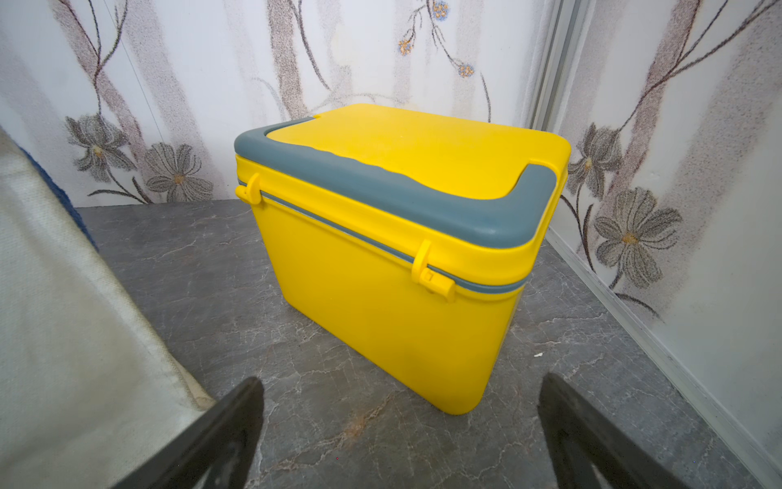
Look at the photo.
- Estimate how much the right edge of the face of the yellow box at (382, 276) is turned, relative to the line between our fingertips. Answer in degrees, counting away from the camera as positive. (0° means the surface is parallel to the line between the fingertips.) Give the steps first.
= Normal (right, down, forward): [-0.57, 0.49, -0.66]
Line between the fingertips: [1.00, 0.01, -0.03]
Result: -33
